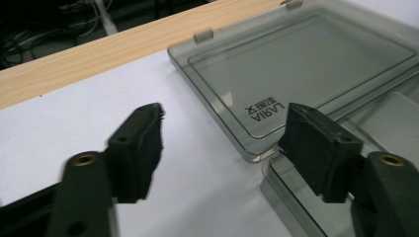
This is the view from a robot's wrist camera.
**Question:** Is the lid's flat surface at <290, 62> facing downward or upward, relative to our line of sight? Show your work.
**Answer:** Normal (right, down, forward): (-0.04, -0.60, -0.80)
Result: Up

